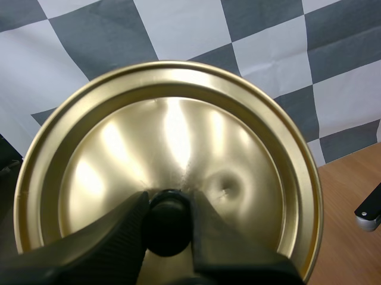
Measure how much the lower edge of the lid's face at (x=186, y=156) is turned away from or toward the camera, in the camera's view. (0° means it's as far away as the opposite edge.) 0 degrees
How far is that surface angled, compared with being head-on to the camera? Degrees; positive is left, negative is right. 3
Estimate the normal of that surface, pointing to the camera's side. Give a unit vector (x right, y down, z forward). [-0.03, -0.07, -1.00]
